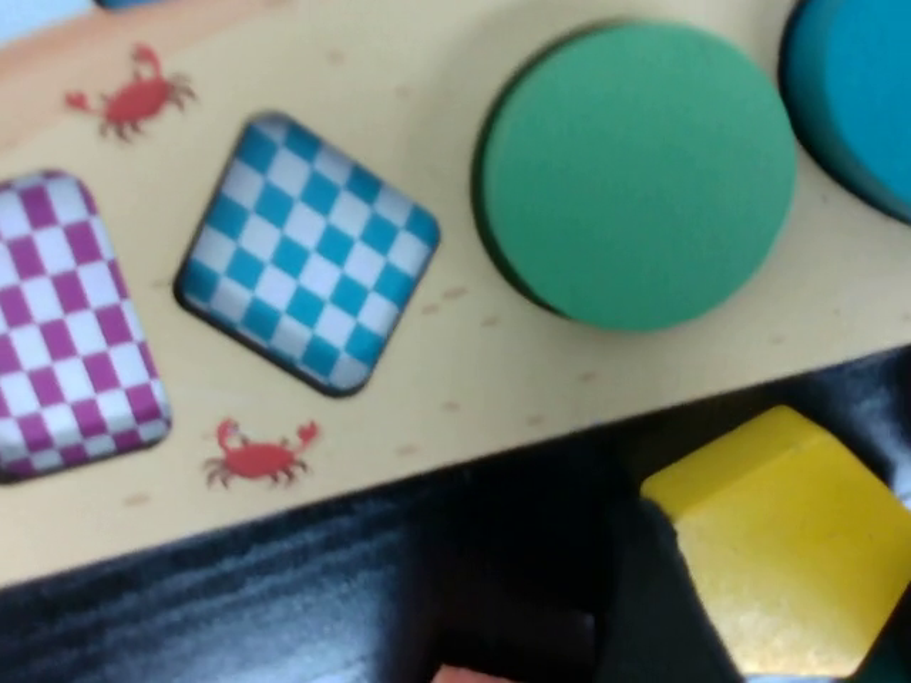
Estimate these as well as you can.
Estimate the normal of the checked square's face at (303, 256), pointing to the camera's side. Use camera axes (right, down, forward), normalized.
(0.09, 0.22, -0.97)
